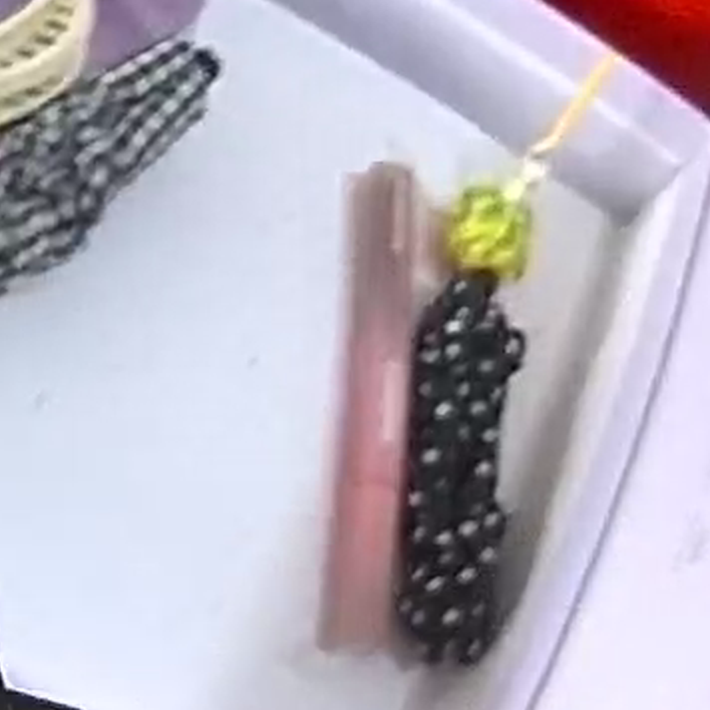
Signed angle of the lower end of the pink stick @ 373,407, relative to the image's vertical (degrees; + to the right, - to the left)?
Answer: -5
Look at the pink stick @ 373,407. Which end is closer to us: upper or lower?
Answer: lower
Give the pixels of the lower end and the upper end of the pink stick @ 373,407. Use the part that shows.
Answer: 346,651 and 385,162
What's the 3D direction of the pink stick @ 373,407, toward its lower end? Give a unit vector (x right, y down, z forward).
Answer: x=-0.07, y=0.91, z=-0.41
